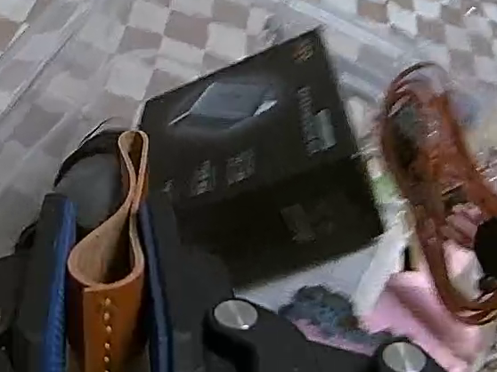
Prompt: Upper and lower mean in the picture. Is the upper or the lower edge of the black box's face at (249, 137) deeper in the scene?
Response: The upper edge.

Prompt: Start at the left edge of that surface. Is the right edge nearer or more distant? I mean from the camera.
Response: Nearer.

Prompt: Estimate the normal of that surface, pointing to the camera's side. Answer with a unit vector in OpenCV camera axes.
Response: (-0.37, -0.68, -0.64)

